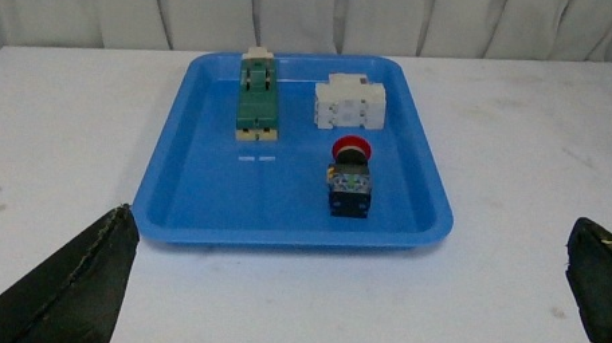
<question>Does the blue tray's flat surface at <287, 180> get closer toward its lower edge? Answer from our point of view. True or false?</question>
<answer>True.</answer>
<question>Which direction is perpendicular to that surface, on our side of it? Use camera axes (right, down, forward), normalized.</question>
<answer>(0.02, -0.78, -0.63)</answer>
